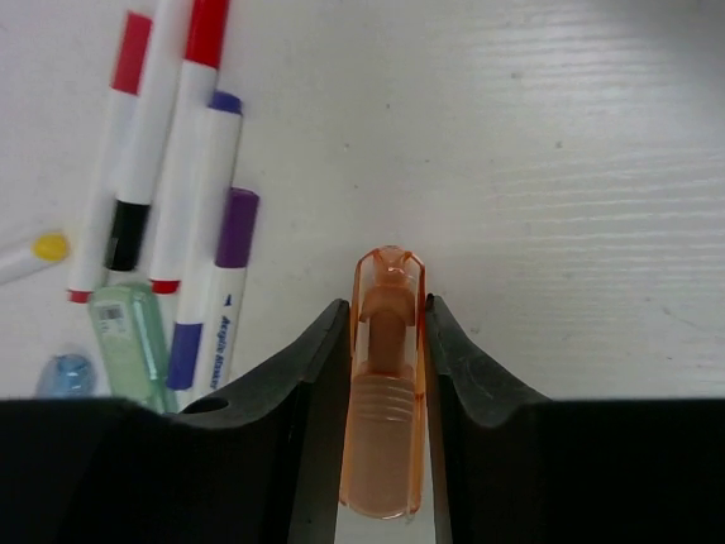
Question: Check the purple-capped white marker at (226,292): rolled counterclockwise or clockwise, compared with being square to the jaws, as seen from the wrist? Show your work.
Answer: Ends: upper (244,189); lower (208,400)
Axis, lower to upper (right, down, forward): [0.22, -0.92, -0.31]
Fingers: [0.05, -0.80, 0.60]
Result: Clockwise

